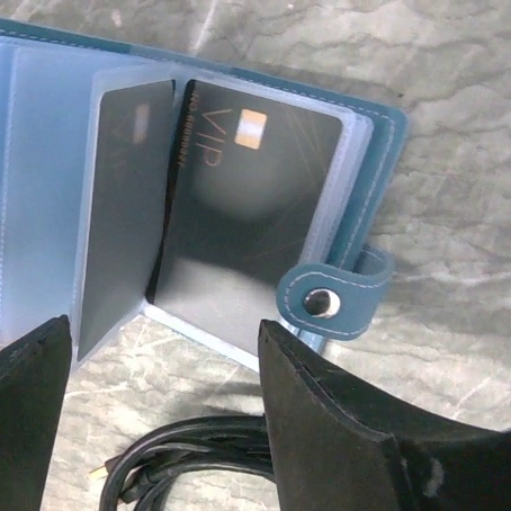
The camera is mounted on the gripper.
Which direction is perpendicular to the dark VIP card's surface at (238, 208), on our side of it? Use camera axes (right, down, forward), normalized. x=-0.35, y=0.28, z=-0.89
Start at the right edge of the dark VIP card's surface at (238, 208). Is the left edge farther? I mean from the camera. yes
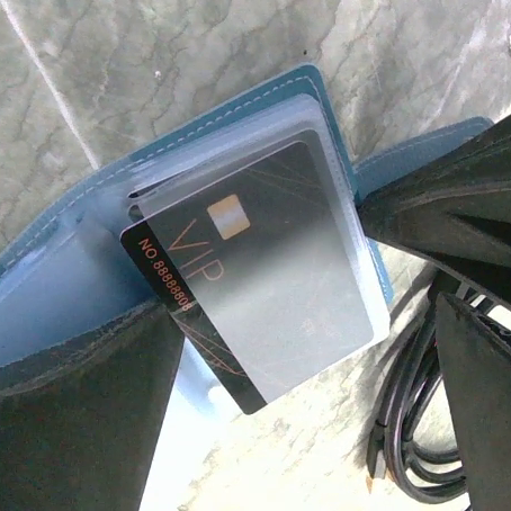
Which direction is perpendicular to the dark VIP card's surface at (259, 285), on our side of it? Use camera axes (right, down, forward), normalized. x=0.41, y=0.42, z=-0.81
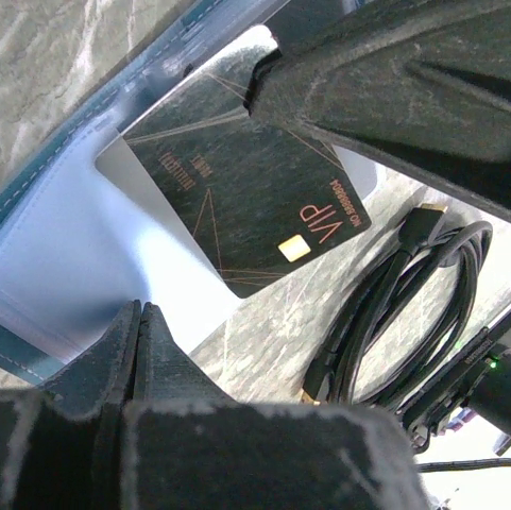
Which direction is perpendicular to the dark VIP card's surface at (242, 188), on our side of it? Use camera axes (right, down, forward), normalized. x=0.32, y=0.61, z=-0.73
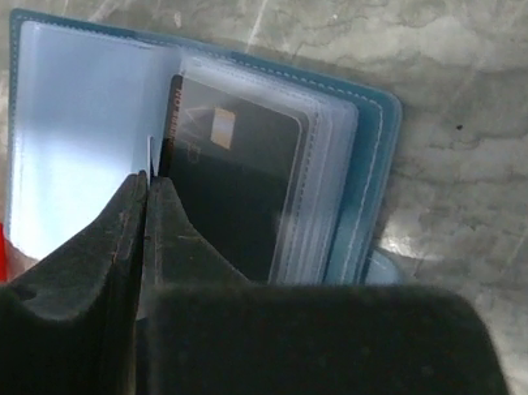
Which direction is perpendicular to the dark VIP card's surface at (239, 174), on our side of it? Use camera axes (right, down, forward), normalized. x=-0.58, y=0.14, z=-0.80
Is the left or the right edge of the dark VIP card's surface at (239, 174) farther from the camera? the left edge
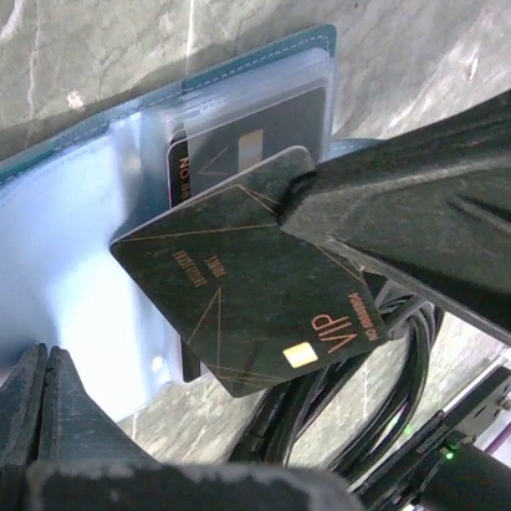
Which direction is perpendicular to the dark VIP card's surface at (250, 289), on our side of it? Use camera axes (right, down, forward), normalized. x=0.21, y=0.58, z=-0.79
